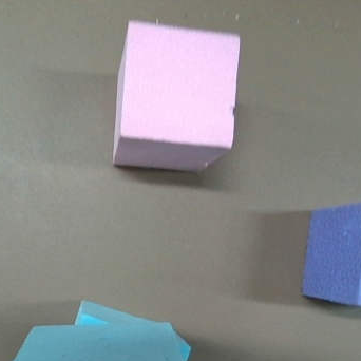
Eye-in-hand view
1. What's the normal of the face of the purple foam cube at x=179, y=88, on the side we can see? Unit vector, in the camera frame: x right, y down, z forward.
[0.22, -0.16, -0.96]
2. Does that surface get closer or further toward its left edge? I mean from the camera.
Closer
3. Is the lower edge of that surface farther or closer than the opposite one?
Closer
